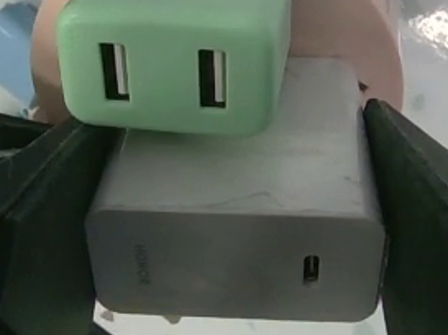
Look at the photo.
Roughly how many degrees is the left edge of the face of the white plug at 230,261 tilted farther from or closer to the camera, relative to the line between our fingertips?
3 degrees farther

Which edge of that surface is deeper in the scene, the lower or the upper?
lower

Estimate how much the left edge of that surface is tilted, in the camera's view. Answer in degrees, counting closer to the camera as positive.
-6

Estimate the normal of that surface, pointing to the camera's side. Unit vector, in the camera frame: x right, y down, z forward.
[-0.08, 0.61, -0.79]

